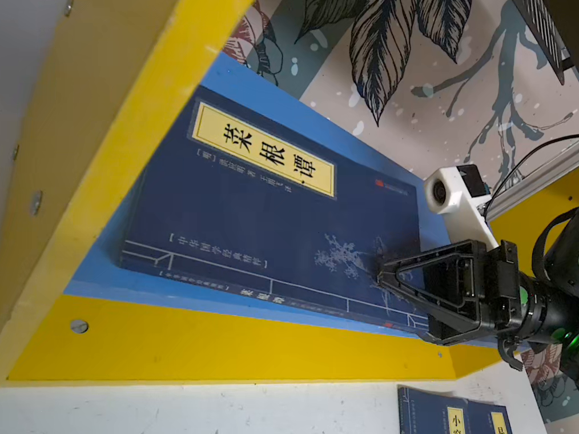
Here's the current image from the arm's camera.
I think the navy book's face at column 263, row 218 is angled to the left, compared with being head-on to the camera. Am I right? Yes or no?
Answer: No.
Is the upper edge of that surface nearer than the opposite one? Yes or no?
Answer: No.
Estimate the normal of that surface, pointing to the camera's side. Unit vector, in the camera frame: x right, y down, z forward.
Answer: x=0.51, y=-0.50, z=-0.70
